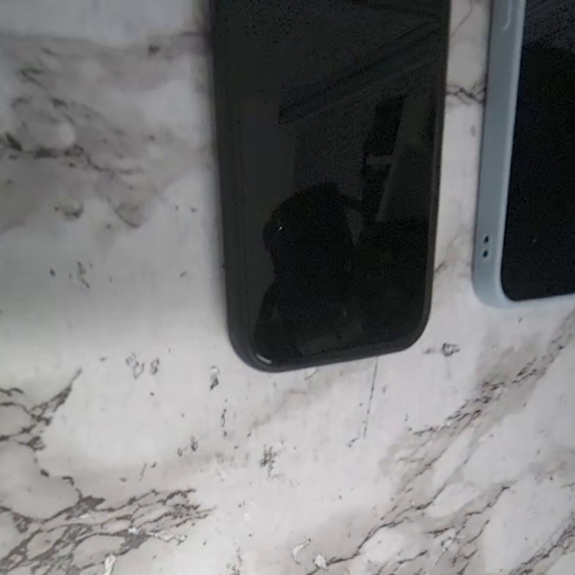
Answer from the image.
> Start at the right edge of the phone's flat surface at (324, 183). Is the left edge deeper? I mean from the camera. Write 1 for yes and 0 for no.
0
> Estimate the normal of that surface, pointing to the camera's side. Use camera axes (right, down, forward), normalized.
x=0.55, y=-0.01, z=-0.84
